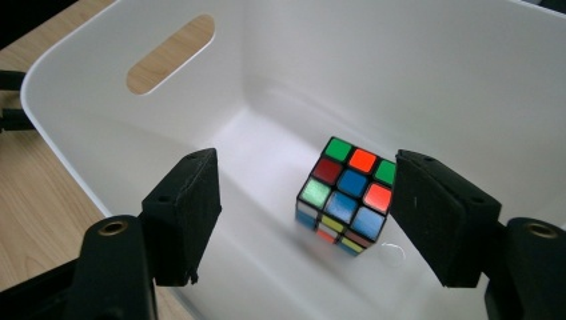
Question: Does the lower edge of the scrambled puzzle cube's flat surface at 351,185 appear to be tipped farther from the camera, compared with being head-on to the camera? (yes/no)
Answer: No

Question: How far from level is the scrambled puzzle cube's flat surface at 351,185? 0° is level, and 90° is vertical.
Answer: 1 degree

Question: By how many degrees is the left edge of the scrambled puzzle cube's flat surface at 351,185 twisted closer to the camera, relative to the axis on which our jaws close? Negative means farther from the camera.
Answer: -8

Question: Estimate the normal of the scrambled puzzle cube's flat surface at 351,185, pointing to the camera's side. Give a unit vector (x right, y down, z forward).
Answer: [-0.14, -0.44, -0.89]

